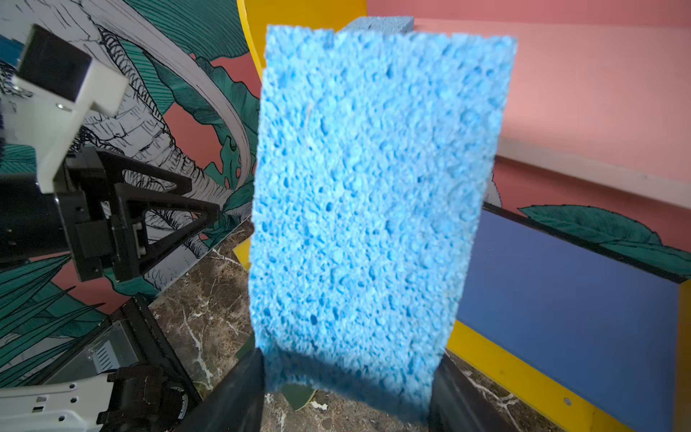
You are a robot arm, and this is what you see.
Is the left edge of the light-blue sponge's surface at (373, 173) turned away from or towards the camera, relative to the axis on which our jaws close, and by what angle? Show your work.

Normal (right, down, forward): [-0.21, 0.15, -0.97]
Line between the fingertips: [1.00, 0.00, 0.02]
Result: Away by 13 deg

